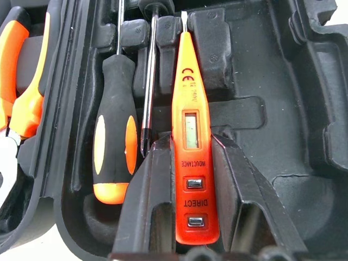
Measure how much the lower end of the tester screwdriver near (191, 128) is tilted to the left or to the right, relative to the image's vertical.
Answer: right by 4 deg
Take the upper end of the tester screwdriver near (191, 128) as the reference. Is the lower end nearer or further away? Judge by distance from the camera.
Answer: nearer
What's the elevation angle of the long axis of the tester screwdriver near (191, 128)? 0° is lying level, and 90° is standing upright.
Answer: 7 deg
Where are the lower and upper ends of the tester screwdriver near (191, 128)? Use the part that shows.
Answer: (199, 244) and (183, 12)
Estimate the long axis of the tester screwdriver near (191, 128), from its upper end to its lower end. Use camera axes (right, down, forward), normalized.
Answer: x=0.03, y=0.91, z=-0.42
